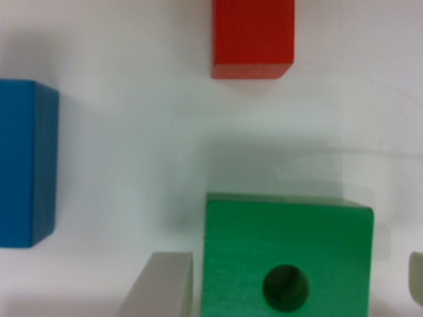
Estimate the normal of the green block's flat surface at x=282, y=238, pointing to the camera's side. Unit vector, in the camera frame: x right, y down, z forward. [0.00, 0.03, -1.00]
